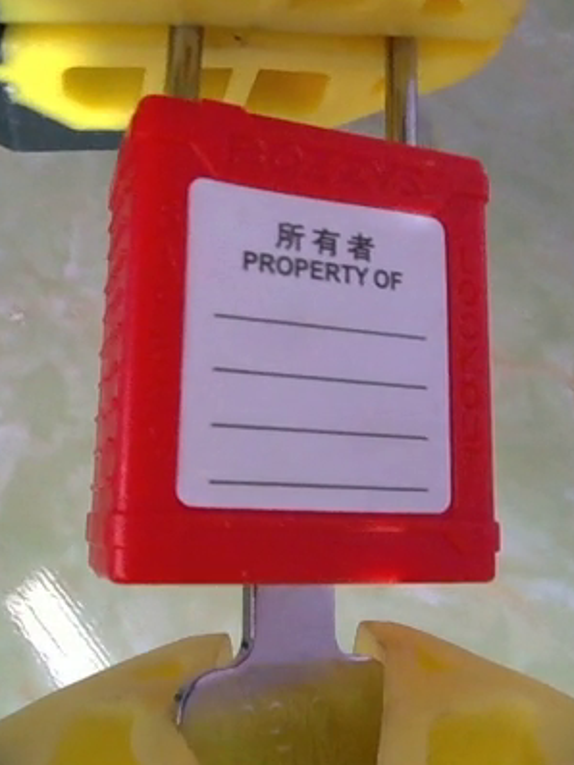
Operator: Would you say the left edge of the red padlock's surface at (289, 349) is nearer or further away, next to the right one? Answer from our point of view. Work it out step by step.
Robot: Normal (right, down, forward): [0.27, -0.10, -0.96]
Result: Nearer
